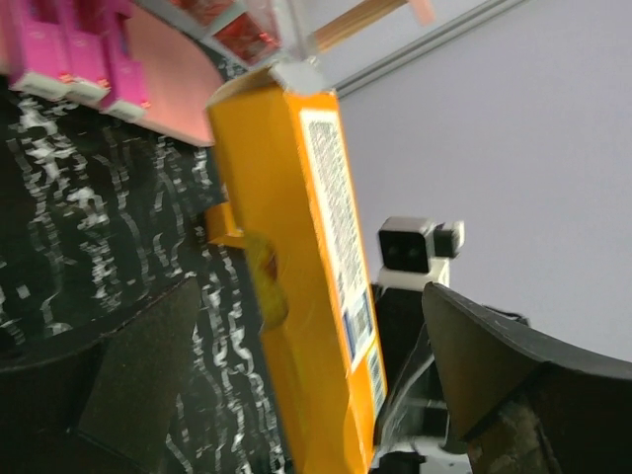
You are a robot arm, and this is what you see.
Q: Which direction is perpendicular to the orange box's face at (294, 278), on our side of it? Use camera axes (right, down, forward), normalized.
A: x=-0.22, y=0.24, z=-0.95
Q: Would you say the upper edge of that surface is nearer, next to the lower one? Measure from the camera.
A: yes
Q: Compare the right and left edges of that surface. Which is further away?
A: the left edge
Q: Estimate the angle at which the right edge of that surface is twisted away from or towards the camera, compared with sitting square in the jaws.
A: 12° towards the camera
